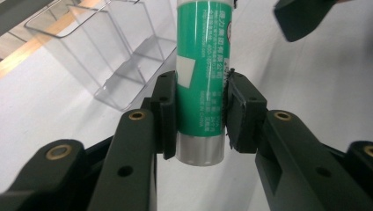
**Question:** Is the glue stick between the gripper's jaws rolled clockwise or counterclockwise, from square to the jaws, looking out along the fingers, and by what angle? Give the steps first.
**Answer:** Ends: upper (204, 0); lower (198, 165)
Axis, lower to upper (right, down, forward): x=0.03, y=-0.99, z=-0.15
Fingers: x=0.00, y=-0.30, z=0.95
Result: 2° clockwise

